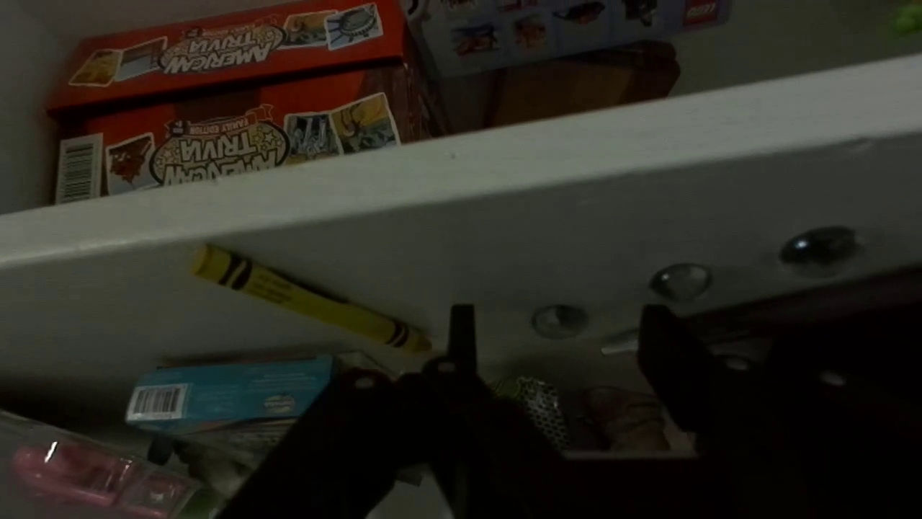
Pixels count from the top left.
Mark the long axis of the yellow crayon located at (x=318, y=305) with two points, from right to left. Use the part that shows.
(x=430, y=349) and (x=195, y=257)

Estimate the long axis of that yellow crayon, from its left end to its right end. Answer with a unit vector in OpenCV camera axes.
(0.65, 0.38, 0.66)

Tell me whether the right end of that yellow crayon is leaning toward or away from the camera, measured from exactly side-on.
Away.

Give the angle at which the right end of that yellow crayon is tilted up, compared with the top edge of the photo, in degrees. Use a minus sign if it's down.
-21

